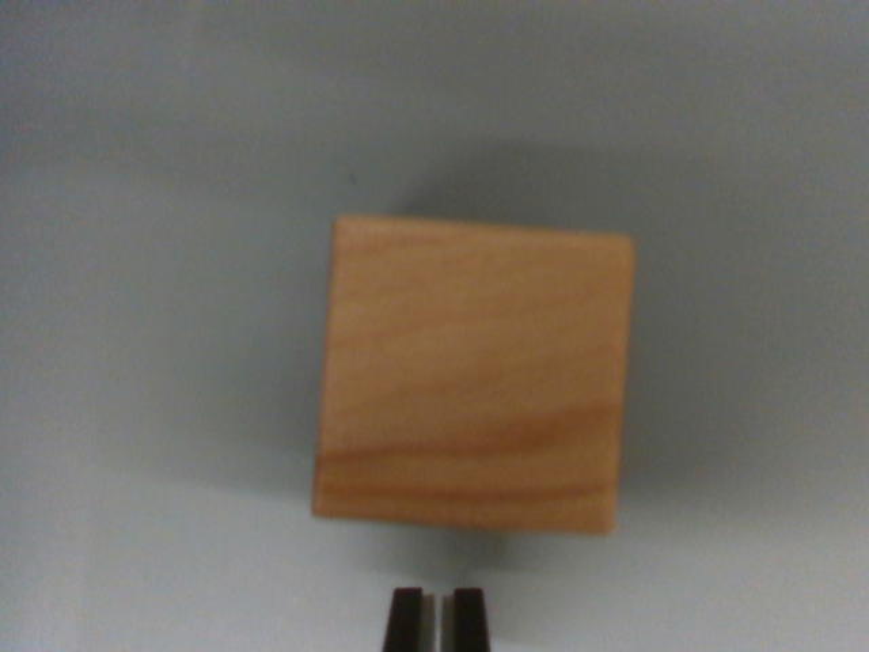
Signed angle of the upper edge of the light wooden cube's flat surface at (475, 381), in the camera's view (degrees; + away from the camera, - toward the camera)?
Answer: -5
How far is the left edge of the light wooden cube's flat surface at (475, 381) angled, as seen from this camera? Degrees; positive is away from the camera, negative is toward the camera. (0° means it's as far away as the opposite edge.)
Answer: -4
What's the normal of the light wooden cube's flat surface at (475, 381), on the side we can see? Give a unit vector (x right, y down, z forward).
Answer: [0.02, 0.02, -1.00]
